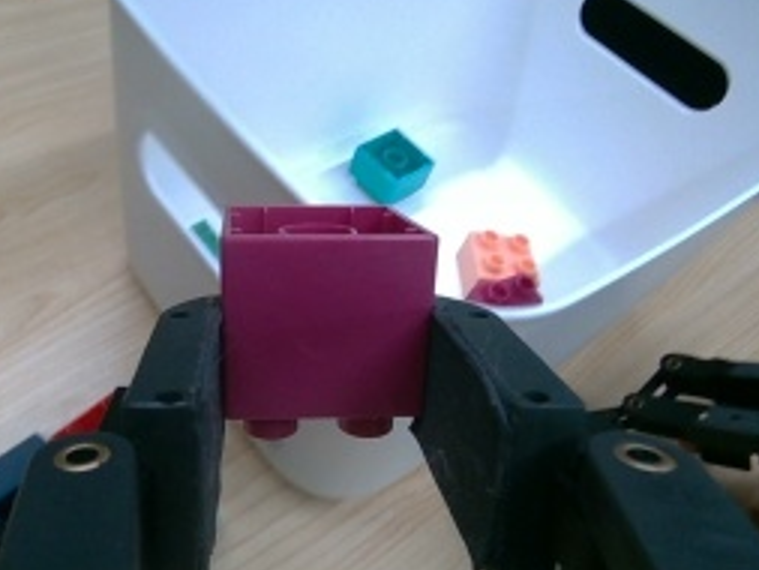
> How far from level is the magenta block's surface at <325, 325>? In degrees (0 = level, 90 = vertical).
50 degrees
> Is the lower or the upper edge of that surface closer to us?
Upper
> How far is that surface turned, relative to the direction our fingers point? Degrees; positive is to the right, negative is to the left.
0
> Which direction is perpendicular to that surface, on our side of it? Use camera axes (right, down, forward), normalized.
x=0.17, y=0.22, z=-0.96
